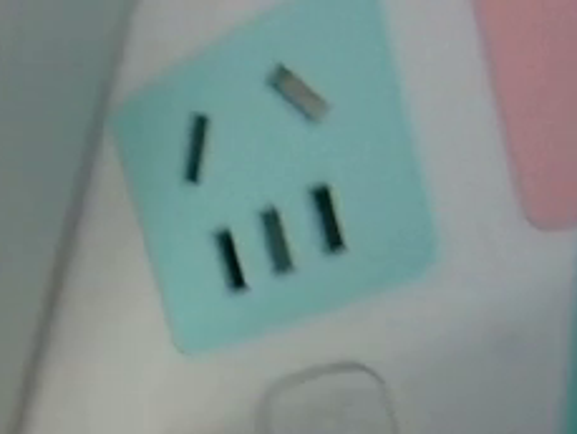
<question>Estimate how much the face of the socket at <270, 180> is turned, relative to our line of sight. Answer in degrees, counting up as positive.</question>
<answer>-1</answer>
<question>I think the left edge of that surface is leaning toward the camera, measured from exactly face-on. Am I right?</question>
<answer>no</answer>
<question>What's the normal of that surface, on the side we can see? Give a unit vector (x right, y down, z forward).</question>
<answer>[-0.48, 0.04, -0.87]</answer>
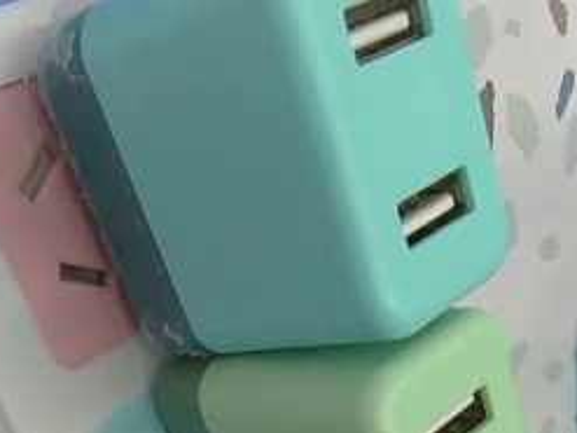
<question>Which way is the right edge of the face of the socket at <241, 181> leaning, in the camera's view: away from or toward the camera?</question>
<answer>toward</answer>
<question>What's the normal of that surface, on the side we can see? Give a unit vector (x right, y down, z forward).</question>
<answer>[-0.57, 0.34, -0.74]</answer>
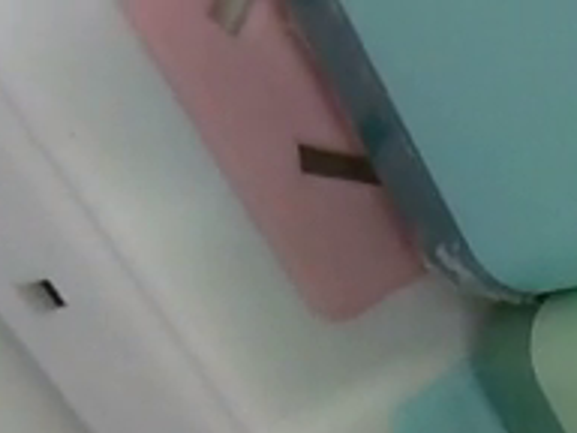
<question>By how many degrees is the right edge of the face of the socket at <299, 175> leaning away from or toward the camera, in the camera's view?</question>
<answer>23° away</answer>
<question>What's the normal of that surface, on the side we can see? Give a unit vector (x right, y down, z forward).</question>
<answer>[0.37, -0.16, -0.91]</answer>
